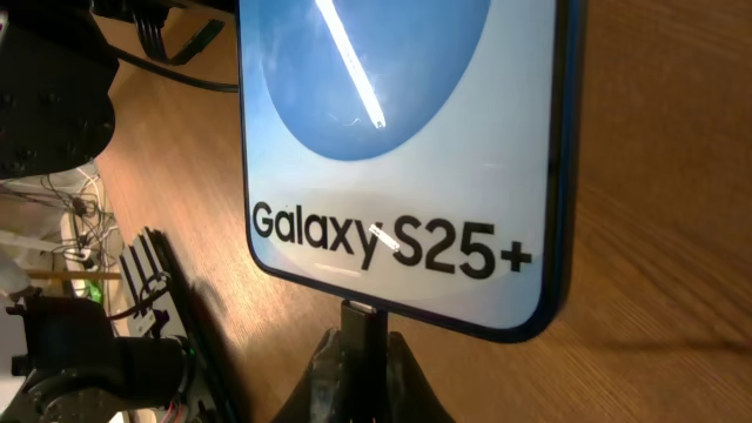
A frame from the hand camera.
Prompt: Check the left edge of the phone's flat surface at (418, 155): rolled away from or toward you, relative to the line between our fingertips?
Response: away from me

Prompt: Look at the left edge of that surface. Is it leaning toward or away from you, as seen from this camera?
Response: away from me

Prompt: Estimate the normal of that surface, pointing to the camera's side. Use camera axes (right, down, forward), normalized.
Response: x=-0.58, y=0.06, z=-0.81

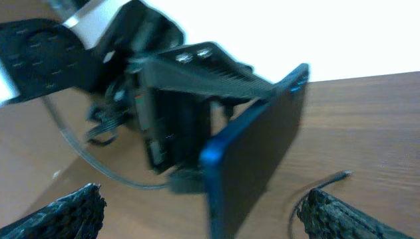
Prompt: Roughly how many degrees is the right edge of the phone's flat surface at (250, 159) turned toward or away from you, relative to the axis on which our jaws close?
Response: away from me by 52 degrees

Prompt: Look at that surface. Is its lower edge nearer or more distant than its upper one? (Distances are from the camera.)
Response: more distant

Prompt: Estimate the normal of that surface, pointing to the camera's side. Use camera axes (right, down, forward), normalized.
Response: x=0.80, y=0.22, z=-0.56

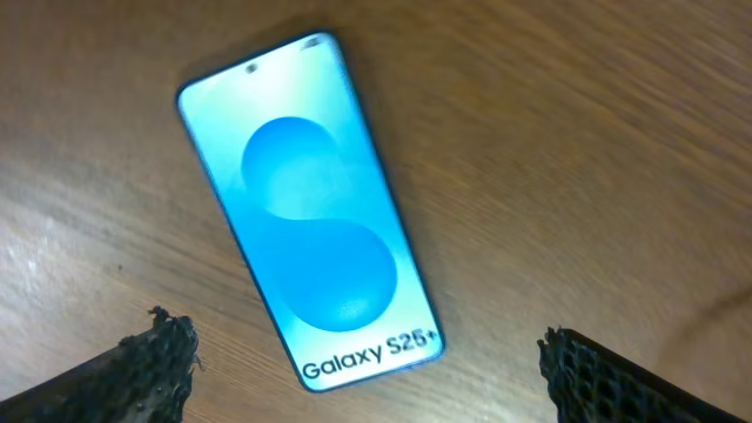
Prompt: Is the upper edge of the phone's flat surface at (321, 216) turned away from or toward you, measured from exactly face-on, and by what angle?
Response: toward me by 12 degrees

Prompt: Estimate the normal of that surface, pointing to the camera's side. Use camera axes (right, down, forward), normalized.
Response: x=-0.03, y=0.19, z=-0.98

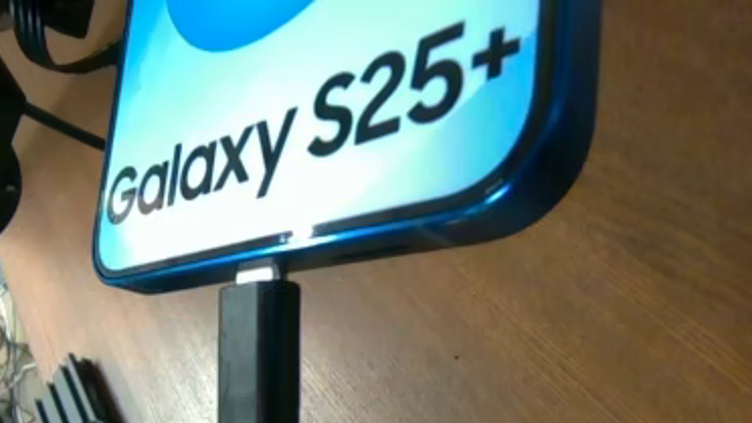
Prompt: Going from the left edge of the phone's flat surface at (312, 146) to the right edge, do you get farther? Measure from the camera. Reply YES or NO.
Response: NO

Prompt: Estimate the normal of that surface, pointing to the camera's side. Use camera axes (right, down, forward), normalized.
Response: x=-0.59, y=-0.34, z=-0.73

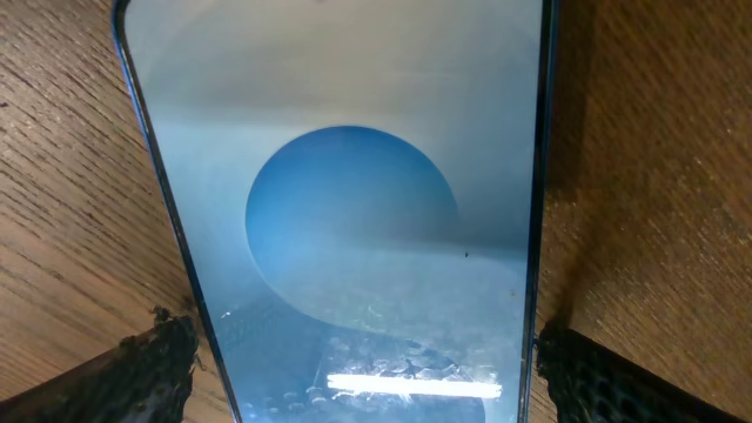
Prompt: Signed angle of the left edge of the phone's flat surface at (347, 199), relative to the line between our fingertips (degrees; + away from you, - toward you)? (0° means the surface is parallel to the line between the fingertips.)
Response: 3

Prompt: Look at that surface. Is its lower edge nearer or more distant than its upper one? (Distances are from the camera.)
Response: more distant

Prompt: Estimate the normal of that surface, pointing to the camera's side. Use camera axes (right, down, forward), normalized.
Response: x=-0.06, y=0.34, z=-0.94

